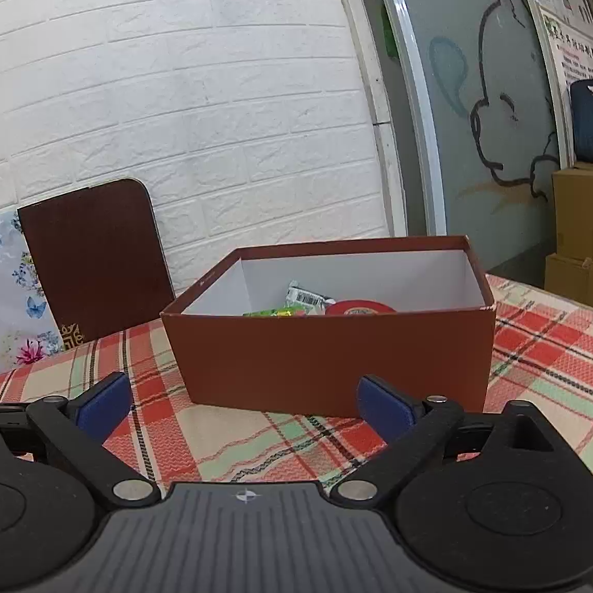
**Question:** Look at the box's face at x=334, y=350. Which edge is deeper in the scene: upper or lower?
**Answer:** Lower

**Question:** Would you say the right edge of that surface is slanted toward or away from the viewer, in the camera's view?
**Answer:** Toward

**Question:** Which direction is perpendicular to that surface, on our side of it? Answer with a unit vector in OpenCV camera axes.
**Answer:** [-0.26, 0.47, -0.85]

